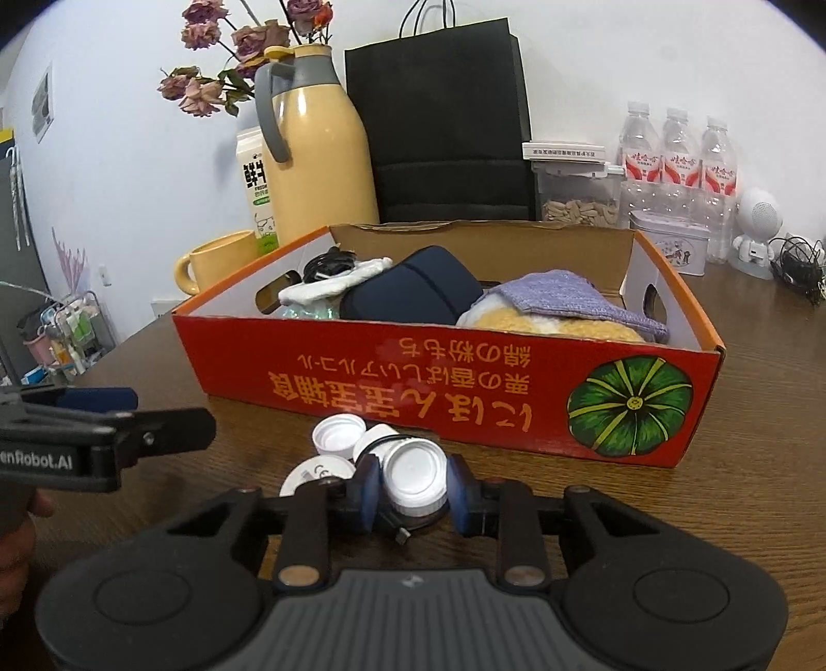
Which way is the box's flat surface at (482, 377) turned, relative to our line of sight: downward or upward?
down
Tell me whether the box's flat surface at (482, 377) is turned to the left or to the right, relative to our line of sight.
left
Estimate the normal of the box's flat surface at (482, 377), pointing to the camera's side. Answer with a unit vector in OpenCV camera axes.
[-0.33, 0.50, -0.80]
